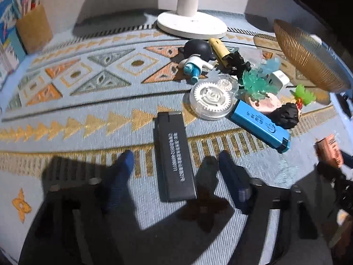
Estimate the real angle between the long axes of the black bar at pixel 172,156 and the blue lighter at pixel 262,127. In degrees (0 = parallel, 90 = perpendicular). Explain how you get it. Ends: lower 179,201; upper 167,111
Axis, upper to lower (right, down, forward): x=0.13, y=0.91, z=-0.40
Other ends: right 290,147; left 232,109
Other axis, left to right: x=0.81, y=0.54, z=-0.21
Result: 47°.
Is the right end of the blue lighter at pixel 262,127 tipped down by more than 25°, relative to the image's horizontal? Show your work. Ends: right 290,147; left 232,109
Result: Yep.
